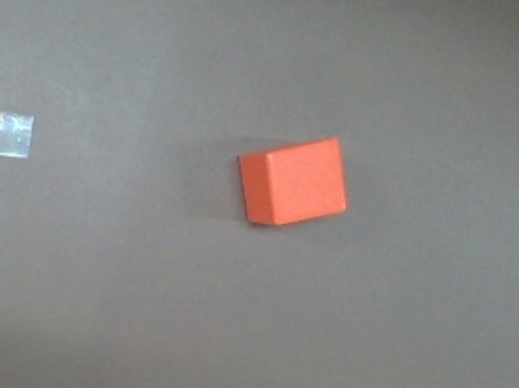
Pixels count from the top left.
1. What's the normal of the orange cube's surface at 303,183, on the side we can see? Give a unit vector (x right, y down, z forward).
[0.37, 0.00, -0.93]
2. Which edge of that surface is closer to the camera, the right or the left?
left
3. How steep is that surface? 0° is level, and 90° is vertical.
1°
